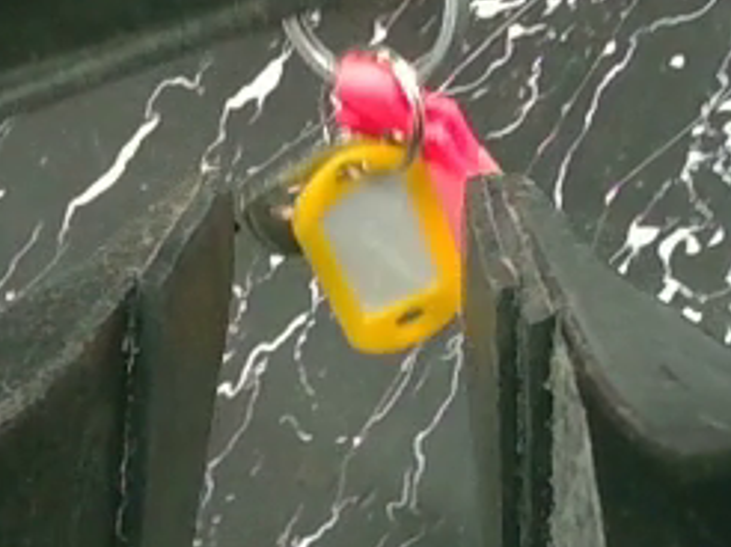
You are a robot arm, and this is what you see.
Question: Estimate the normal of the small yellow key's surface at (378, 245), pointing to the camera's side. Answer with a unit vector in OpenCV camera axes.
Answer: x=0.09, y=0.40, z=-0.91

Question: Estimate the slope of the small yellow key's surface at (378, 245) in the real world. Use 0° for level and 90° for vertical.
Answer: 58 degrees.

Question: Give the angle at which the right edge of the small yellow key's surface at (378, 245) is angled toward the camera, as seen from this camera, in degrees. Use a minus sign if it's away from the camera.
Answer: -6

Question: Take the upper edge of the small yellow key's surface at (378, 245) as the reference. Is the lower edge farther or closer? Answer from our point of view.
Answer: Farther.

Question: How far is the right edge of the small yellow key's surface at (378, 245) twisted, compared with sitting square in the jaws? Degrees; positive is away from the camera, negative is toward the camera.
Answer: 5

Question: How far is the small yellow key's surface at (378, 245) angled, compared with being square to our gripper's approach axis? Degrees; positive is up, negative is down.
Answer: 37

